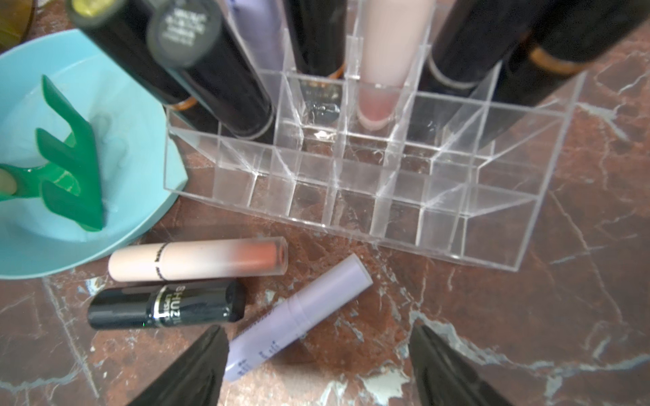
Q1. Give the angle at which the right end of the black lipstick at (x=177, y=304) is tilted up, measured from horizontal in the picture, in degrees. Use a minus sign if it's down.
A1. 5

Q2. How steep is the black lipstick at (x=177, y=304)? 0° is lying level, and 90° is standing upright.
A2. 0 degrees

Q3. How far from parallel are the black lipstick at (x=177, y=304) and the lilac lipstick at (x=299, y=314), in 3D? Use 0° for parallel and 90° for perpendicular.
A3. 27 degrees

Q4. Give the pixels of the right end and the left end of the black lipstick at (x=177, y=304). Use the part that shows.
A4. (x=245, y=298) and (x=87, y=313)

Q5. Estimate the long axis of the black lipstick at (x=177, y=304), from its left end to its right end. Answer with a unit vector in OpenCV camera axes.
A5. (0.99, -0.11, -0.03)

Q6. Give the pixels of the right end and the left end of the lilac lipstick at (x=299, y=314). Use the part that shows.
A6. (x=364, y=266) and (x=221, y=371)

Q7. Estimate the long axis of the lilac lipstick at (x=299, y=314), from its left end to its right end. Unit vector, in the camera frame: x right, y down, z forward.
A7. (0.83, -0.54, 0.10)

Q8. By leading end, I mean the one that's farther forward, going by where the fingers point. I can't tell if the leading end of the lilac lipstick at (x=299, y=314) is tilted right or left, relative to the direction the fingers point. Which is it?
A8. Right

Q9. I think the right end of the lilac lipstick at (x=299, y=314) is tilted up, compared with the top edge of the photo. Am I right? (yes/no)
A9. Yes

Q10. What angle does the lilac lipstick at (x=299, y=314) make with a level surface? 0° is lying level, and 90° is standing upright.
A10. 3 degrees

